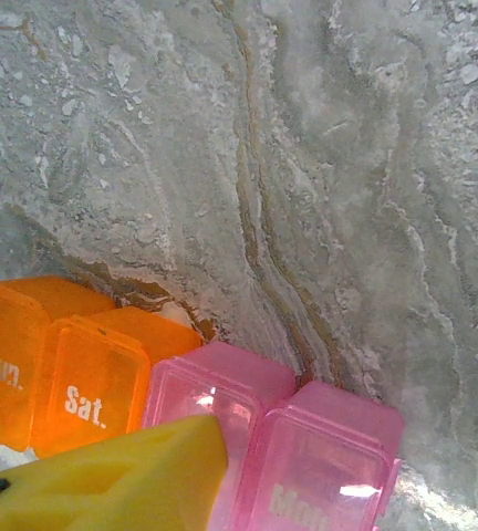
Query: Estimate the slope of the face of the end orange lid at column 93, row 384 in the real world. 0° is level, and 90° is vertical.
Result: 2°
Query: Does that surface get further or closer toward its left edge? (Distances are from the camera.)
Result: Further
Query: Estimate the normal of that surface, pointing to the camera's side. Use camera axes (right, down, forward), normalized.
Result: [-0.51, 0.06, -0.86]
